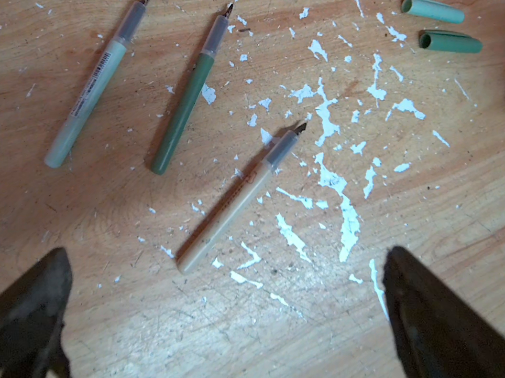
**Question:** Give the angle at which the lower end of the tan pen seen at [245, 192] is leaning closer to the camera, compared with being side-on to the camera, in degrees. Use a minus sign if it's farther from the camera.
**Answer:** 7

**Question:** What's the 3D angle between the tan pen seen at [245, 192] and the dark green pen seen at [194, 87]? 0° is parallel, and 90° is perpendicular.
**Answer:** 22°

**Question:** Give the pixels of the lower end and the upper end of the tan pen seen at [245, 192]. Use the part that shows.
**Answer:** [179, 270] and [304, 122]

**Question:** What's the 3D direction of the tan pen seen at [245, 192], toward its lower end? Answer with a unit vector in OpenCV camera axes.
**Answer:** x=-0.68, y=0.72, z=-0.14

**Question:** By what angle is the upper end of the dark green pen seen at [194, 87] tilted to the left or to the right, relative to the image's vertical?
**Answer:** right by 23°

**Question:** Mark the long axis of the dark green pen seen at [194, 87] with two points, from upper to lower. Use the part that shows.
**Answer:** [230, 3] and [156, 173]

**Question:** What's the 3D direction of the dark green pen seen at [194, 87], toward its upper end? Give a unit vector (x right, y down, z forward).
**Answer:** x=0.37, y=-0.93, z=0.05

